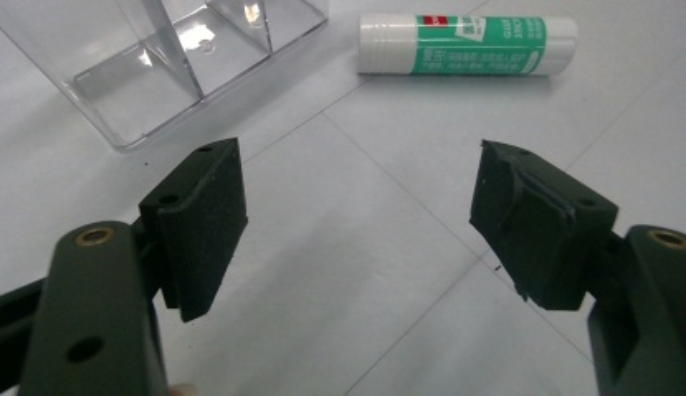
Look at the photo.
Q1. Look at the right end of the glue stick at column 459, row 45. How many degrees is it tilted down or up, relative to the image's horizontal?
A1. 0 deg

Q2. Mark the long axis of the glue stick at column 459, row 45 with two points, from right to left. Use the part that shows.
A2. column 575, row 45 and column 359, row 46

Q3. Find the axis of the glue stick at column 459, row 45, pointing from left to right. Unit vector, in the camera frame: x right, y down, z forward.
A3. (1.00, 0.00, 0.00)

